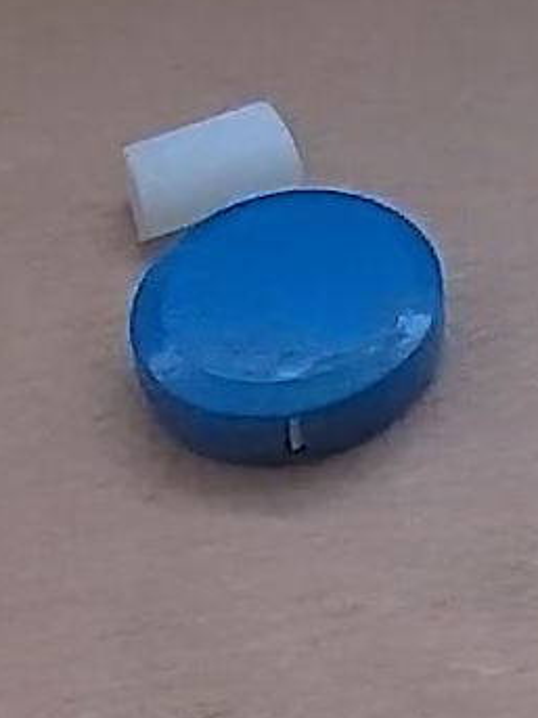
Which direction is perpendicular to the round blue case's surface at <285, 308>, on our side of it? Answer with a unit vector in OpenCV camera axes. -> [-0.11, -0.65, -0.75]
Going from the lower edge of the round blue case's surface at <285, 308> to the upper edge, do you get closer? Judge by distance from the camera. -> no
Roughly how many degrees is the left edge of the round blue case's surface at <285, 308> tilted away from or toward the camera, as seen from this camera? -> 7° away from the camera
